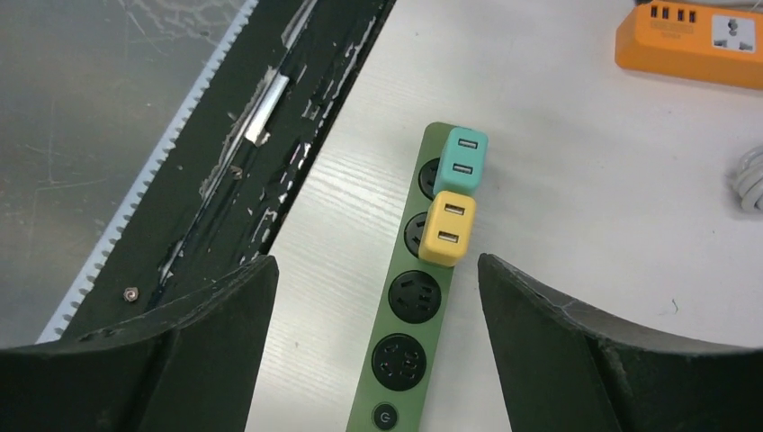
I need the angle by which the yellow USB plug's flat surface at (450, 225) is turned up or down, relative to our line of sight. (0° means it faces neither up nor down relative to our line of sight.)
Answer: 14 deg up
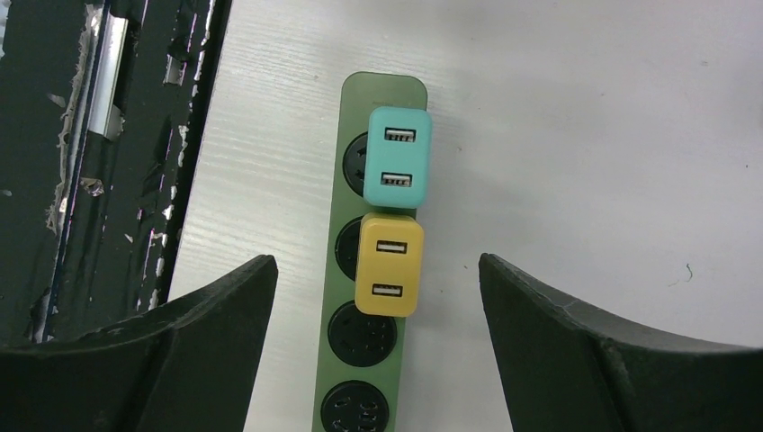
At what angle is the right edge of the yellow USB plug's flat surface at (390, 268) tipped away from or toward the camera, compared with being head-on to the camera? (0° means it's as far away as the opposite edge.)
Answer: 2 deg away
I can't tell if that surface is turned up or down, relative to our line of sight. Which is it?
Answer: down
